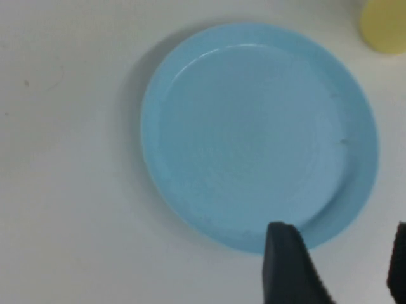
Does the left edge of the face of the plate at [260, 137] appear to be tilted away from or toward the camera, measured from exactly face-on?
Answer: Toward the camera.
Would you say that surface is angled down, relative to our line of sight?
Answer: No.
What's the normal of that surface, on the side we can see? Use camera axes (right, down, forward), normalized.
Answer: [0.14, -0.26, -0.95]
